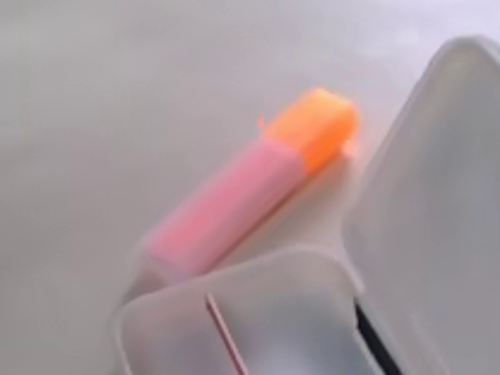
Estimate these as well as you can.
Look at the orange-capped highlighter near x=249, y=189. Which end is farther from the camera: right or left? the right end
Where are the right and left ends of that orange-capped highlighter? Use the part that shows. x=349, y=100 and x=153, y=276
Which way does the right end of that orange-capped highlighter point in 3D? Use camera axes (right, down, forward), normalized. x=0.66, y=-0.59, z=0.46
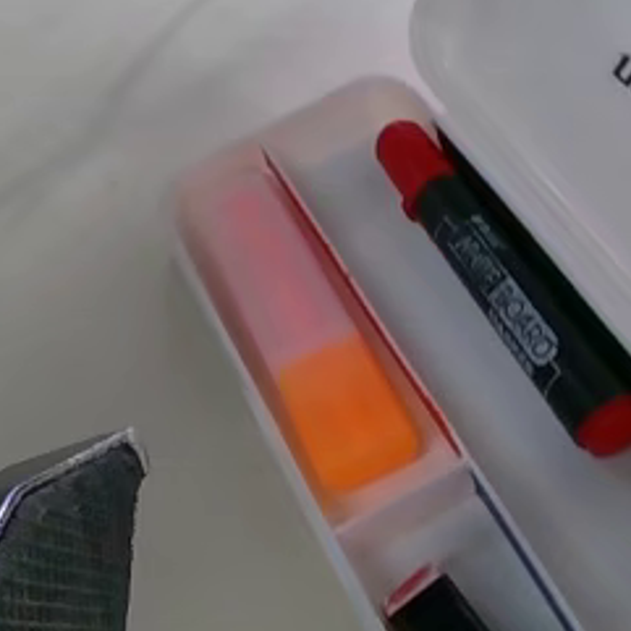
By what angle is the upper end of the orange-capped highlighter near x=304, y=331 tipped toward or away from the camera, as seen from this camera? 41° away from the camera
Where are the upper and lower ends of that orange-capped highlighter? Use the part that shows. x=226, y=180 and x=380, y=477
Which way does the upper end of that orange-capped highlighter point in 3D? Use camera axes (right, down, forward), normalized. x=-0.36, y=-0.67, z=0.65
